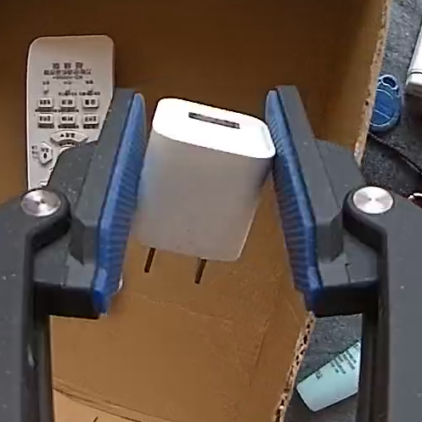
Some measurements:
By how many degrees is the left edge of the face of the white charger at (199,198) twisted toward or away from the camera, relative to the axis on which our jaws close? 5° away.
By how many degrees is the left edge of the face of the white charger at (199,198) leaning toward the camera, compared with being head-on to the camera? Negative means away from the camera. -6
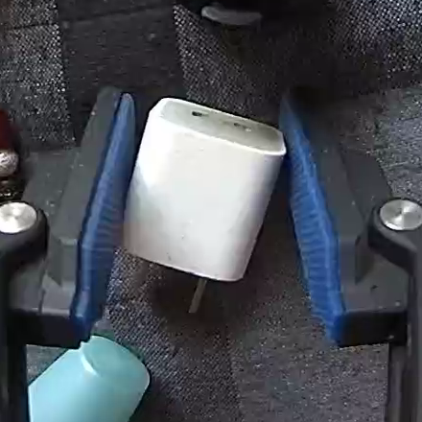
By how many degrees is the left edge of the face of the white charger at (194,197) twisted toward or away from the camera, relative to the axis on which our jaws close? 4° away.
